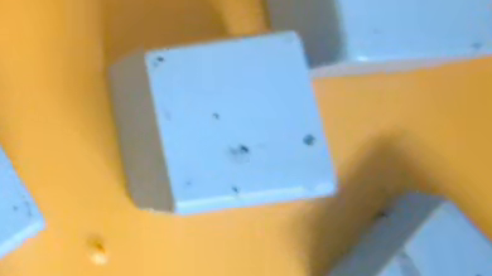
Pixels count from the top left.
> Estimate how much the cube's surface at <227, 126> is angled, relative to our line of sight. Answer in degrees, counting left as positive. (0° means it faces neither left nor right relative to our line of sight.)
-20
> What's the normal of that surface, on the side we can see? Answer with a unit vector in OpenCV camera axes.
x=0.36, y=-0.02, z=-0.93
